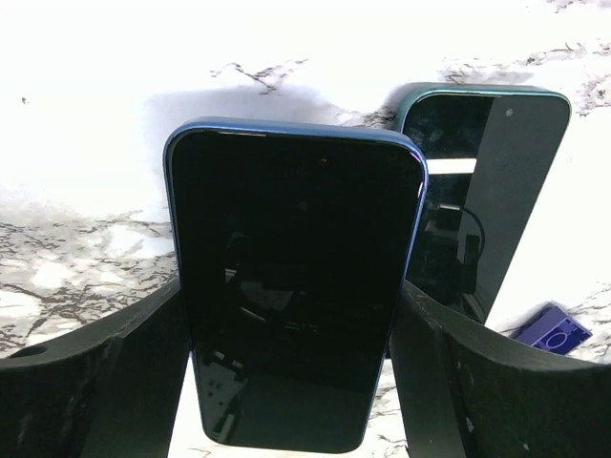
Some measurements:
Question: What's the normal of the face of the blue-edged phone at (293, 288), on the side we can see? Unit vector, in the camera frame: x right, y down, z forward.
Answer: [-0.04, 0.46, -0.89]

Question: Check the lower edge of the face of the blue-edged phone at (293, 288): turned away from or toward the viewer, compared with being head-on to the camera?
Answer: away from the viewer

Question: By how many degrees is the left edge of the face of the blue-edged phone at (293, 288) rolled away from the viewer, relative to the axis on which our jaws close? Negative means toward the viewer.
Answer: 2

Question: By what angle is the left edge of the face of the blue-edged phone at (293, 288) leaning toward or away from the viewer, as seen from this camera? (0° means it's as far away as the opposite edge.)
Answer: away from the viewer by 4°

